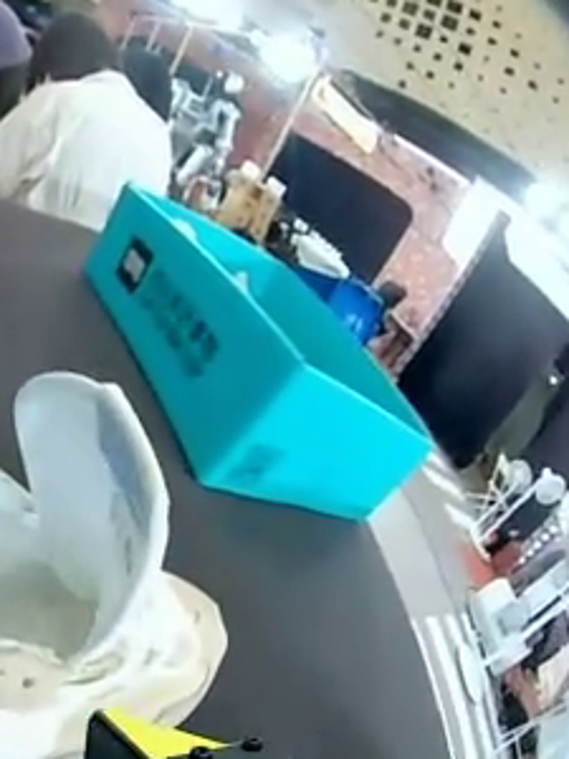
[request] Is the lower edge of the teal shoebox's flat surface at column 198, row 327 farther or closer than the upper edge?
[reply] Closer
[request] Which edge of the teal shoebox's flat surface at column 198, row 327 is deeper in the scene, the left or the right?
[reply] The left edge
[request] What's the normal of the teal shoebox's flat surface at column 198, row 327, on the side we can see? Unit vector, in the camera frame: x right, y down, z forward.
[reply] x=-0.59, y=-0.26, z=-0.77
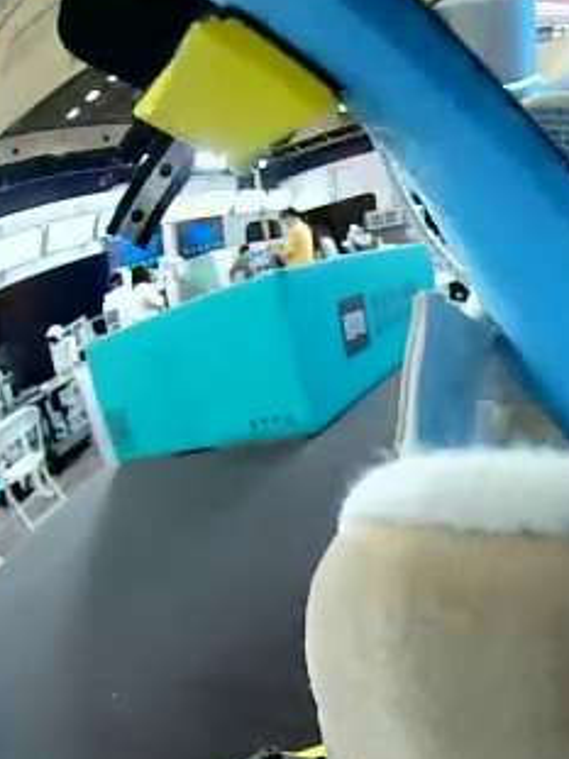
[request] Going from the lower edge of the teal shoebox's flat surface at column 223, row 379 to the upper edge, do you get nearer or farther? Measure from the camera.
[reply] Nearer
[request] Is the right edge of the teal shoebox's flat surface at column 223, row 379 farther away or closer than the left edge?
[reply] Closer
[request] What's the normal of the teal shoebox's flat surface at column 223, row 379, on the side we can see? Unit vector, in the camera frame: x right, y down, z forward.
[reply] x=-0.52, y=0.32, z=-0.79
